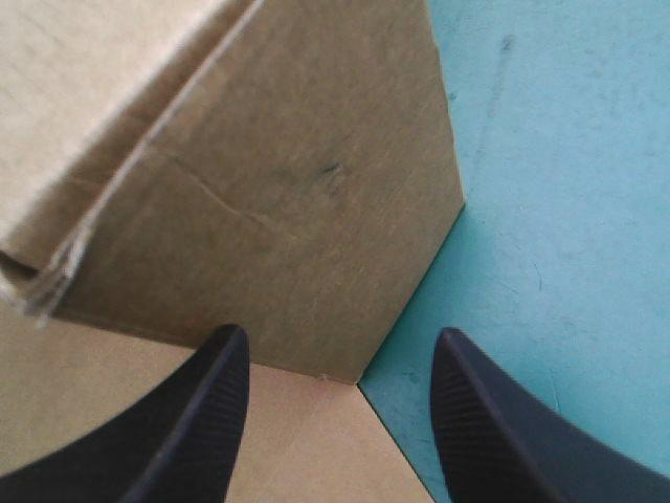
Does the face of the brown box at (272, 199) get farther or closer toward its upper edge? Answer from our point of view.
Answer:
closer
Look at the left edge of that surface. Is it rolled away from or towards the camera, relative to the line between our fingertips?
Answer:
towards
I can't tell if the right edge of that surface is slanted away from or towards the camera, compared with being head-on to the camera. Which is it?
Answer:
away
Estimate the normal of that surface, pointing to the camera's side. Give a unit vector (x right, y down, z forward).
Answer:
(0.74, 0.54, -0.41)
